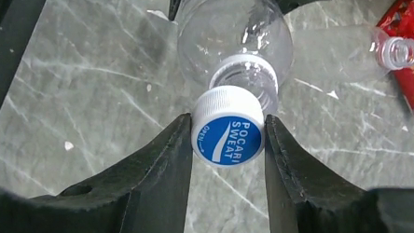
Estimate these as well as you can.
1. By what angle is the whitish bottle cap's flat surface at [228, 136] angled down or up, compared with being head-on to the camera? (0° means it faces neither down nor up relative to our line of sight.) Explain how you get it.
Normal (right, down, forward): x=0.01, y=0.50, z=-0.86
Result: 33 degrees down
